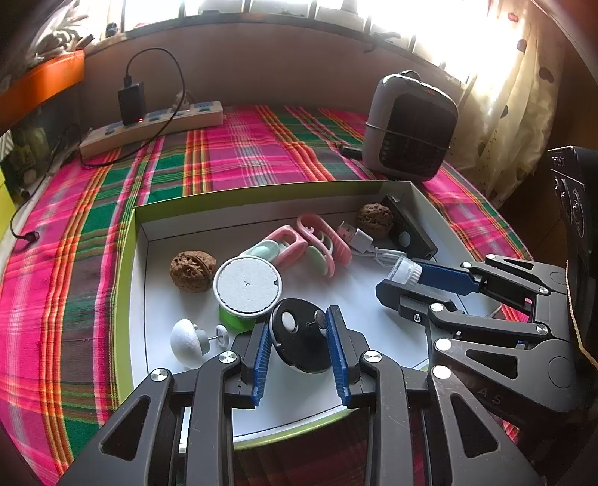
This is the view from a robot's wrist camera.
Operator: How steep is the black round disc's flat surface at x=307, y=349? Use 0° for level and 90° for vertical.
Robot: 28 deg
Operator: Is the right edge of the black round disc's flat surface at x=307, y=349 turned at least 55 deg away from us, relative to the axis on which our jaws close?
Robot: no
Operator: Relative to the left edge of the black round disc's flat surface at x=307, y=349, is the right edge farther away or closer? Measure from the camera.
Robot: farther away
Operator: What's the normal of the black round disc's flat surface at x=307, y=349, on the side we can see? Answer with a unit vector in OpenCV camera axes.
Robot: (0.56, -0.39, -0.74)
